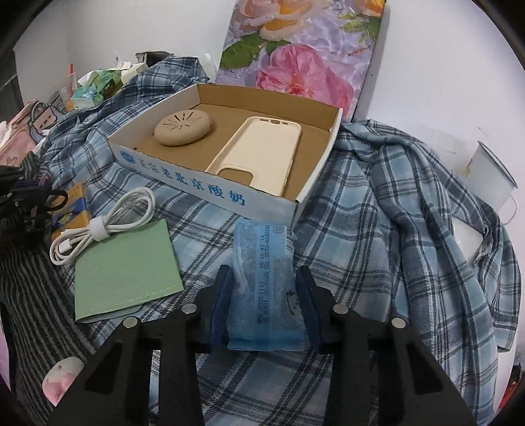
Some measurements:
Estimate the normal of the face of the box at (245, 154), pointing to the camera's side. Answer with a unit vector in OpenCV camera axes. x=0.01, y=-0.59, z=-0.80
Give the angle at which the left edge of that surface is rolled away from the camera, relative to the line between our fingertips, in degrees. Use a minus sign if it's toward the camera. 0
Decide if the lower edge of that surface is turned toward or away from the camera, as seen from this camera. toward
